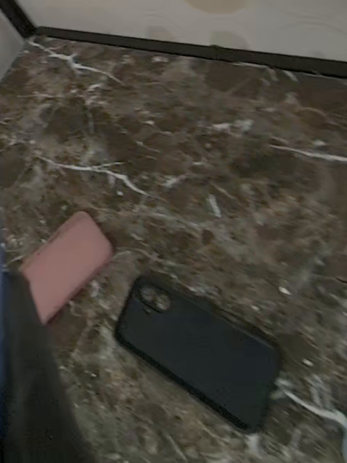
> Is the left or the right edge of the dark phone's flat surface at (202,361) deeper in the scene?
Left.
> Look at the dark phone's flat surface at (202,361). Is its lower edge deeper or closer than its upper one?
Closer.
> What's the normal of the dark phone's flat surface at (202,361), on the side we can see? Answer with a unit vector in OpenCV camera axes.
(-0.36, -0.43, -0.83)
